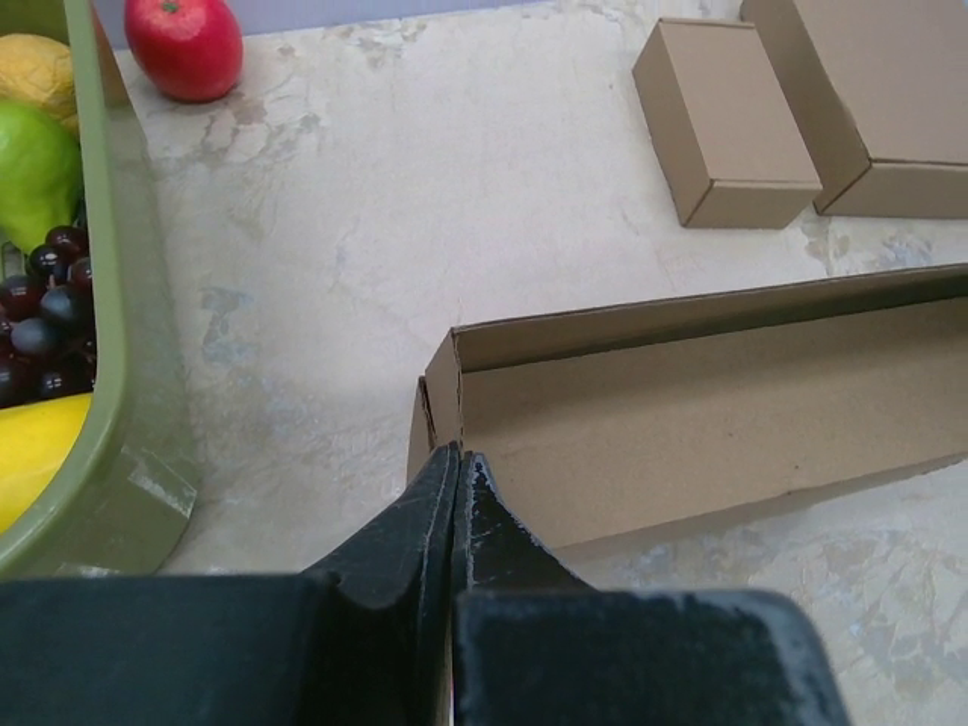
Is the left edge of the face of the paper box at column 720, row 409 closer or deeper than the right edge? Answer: closer
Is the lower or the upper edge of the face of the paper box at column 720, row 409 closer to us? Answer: the lower edge
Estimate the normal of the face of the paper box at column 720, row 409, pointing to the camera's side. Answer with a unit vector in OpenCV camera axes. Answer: x=0.14, y=-0.47, z=-0.87
